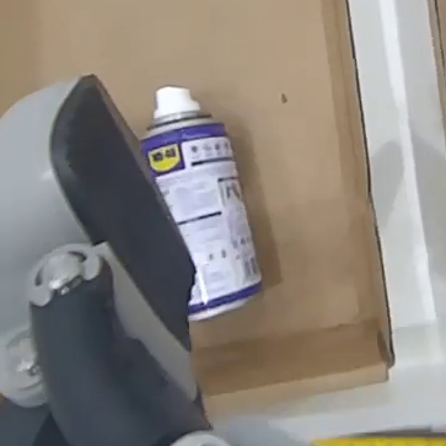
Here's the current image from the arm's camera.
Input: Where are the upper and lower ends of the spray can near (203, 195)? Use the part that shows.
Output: (166, 86) and (241, 305)
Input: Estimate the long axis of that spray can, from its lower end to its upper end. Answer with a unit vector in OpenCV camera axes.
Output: (-0.34, -0.94, 0.04)
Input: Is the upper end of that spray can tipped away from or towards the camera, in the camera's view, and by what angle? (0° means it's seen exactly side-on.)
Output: away by 6 degrees
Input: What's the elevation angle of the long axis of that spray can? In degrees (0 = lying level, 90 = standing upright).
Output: 0 degrees
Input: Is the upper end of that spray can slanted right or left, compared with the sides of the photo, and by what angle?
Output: left by 19 degrees
